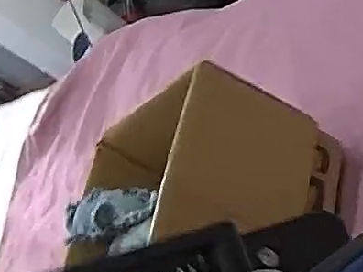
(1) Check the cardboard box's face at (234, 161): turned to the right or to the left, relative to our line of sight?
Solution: Right.
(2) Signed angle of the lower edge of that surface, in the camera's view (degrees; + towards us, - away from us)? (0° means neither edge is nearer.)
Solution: 19
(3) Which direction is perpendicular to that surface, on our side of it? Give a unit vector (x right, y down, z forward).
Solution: (0.38, -0.31, -0.87)
